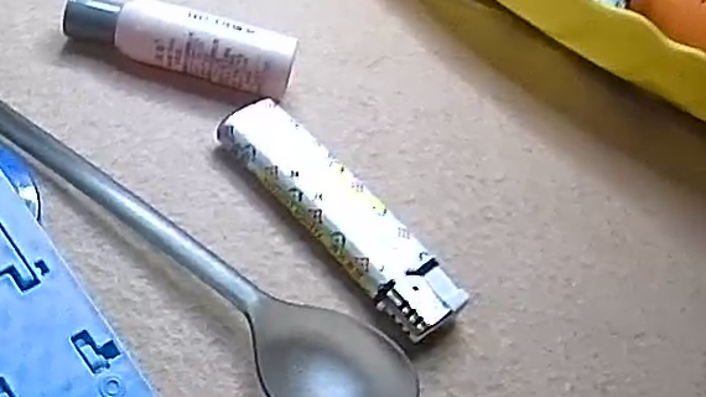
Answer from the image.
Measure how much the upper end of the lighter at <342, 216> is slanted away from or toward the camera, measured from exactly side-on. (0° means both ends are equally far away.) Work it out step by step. Ends: upper <235, 107>; lower <441, 332>
Axis, lower to upper (right, down, forward): (-0.66, -0.69, 0.30)
Result: 17° away.
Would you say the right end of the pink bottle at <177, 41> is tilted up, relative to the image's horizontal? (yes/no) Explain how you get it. Ends: right <291, 76>; left <62, 13>
Result: No.
